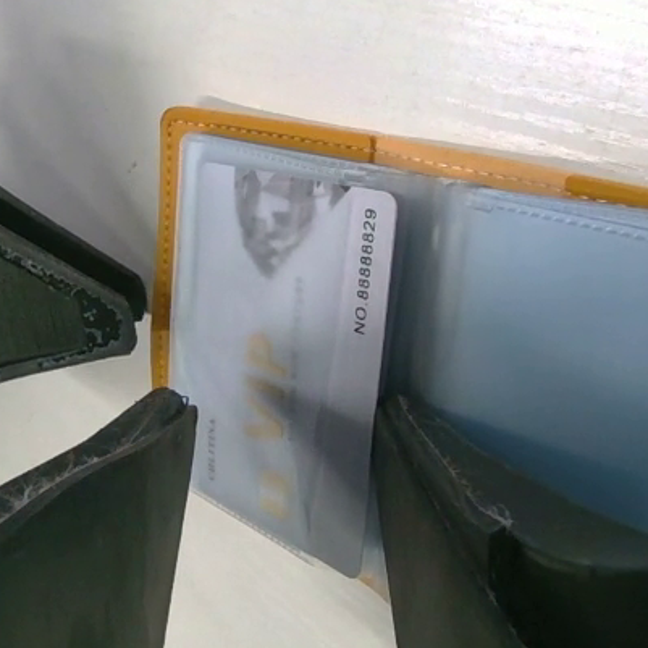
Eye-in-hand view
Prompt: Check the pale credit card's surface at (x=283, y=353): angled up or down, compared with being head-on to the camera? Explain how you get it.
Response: Normal (right, down, forward): [-0.58, 0.20, -0.79]
Result: Down.

